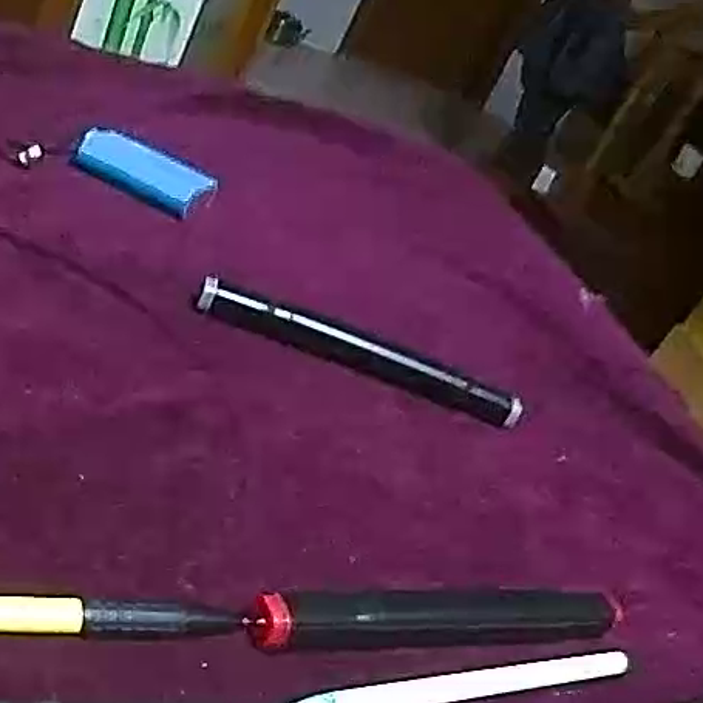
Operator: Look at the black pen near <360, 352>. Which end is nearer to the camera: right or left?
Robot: the left end
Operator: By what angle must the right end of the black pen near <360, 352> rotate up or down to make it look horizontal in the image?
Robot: turn it up by 21°
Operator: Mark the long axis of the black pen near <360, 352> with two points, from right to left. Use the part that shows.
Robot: <520, 419> and <198, 293>
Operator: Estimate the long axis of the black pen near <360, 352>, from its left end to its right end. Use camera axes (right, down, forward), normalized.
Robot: [0.90, 0.35, 0.26]
